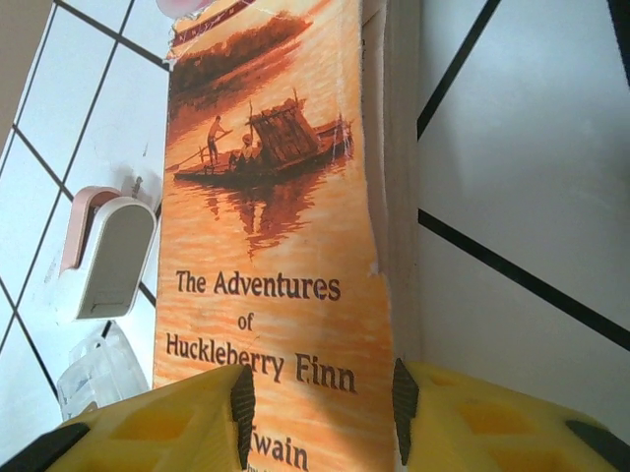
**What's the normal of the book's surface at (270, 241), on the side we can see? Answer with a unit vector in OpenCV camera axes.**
x=-0.55, y=-0.08, z=-0.83

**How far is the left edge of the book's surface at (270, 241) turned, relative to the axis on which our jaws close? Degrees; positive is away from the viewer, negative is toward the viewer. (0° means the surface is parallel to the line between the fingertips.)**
33

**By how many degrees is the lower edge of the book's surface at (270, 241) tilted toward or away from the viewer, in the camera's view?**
5 deg toward

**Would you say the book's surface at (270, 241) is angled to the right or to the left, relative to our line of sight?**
left

